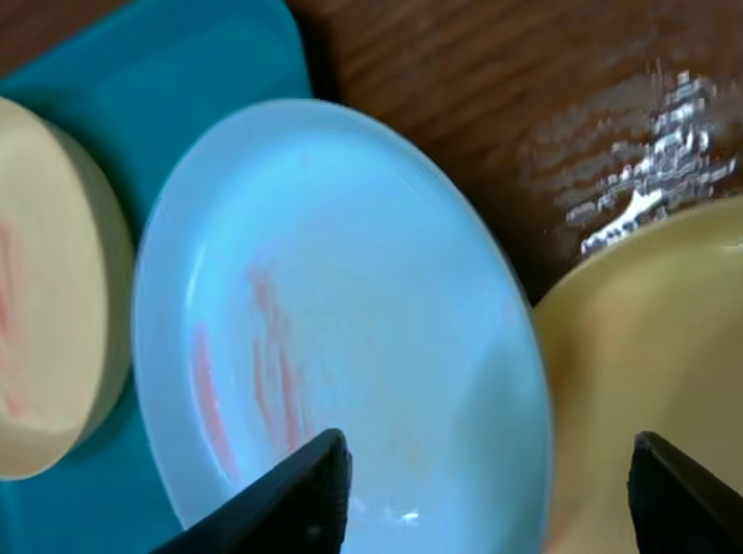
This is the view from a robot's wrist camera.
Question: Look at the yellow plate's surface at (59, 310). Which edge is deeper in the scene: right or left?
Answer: left

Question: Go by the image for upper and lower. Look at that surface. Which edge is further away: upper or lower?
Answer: lower

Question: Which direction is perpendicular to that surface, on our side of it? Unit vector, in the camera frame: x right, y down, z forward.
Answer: (-0.55, 0.08, -0.83)

